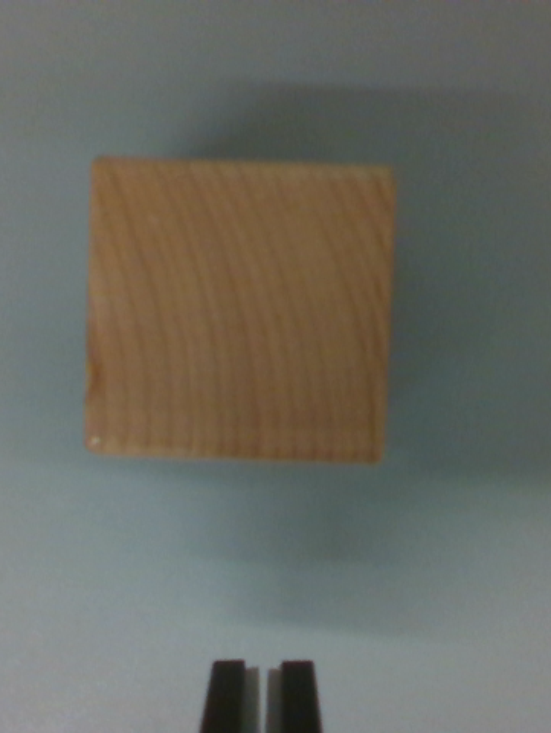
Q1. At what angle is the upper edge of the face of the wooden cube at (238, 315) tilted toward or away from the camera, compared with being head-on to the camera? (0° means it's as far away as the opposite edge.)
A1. 0°

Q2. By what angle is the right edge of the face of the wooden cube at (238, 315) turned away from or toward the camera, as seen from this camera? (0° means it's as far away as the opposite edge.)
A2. toward the camera by 3°

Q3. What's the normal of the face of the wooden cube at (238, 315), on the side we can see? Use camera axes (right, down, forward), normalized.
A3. [-0.01, 0.05, -1.00]

